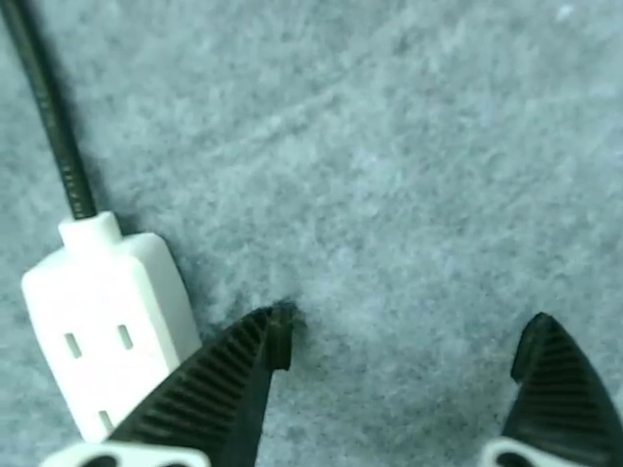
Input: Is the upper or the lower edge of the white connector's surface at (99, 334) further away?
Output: lower
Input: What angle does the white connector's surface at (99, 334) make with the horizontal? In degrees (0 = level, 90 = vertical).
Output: 2 deg
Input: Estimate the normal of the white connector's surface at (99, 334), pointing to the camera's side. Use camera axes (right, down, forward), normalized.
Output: [-0.02, 0.37, -0.93]
